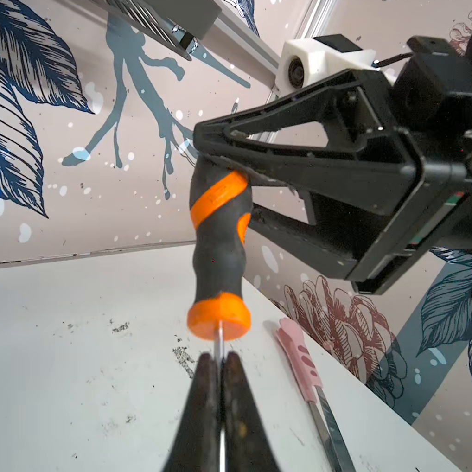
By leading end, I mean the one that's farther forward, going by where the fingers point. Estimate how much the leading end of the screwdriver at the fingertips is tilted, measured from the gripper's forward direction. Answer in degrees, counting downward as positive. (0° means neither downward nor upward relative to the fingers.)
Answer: -24
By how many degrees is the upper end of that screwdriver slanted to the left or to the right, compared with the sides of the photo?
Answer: To the right by 1°.
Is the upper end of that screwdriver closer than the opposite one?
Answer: No.
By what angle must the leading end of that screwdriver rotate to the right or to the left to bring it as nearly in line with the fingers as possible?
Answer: Turn it to the left by 2°.
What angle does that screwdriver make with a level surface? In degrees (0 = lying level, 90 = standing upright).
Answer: 33°.
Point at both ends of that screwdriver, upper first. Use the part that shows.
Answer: (222, 155) and (217, 369)
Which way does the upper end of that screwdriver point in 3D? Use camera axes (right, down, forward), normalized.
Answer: (-0.01, -0.85, 0.52)
